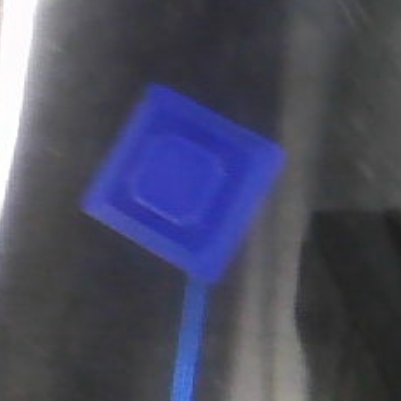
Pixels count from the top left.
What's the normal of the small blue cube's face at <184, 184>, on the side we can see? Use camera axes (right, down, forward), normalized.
x=-0.04, y=-0.29, z=-0.96

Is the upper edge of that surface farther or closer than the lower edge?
farther

